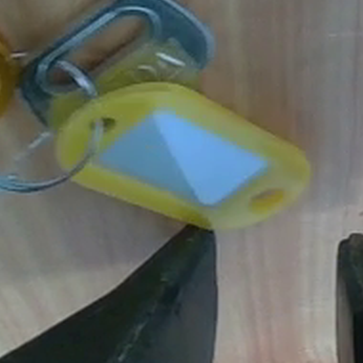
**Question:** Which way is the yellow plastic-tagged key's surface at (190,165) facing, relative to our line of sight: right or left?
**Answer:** right

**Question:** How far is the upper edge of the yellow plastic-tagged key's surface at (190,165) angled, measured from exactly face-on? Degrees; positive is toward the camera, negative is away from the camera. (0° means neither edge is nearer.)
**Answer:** 51

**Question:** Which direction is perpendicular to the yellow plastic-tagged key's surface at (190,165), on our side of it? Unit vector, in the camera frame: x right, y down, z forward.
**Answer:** x=0.22, y=0.77, z=-0.60

